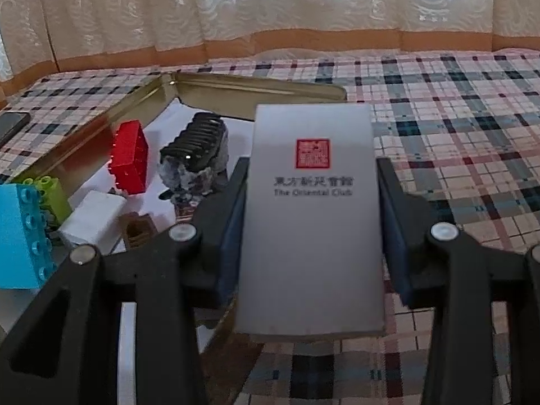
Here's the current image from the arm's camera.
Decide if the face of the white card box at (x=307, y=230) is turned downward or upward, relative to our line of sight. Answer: Upward.
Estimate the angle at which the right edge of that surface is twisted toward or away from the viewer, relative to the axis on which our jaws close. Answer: 1 degree toward the viewer.
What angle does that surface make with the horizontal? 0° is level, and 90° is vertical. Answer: 27 degrees.
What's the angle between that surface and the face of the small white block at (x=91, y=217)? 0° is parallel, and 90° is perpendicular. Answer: 30 degrees.
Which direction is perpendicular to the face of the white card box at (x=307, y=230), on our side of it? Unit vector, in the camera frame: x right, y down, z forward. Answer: [-0.11, -0.31, -0.94]
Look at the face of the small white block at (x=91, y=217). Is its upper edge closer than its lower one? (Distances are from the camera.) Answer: No.
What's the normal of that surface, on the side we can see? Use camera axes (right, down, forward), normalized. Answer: [-0.06, -0.74, -0.67]
